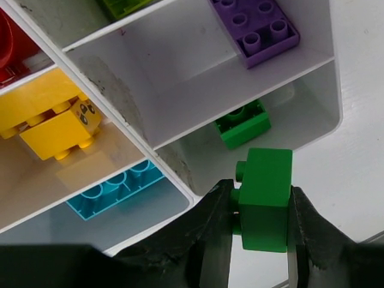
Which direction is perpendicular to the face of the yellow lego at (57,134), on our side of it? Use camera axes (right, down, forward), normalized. (0.02, 0.40, -0.92)
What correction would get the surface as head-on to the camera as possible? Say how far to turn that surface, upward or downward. turn it 23 degrees up
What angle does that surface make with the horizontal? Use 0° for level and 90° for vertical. 2 degrees
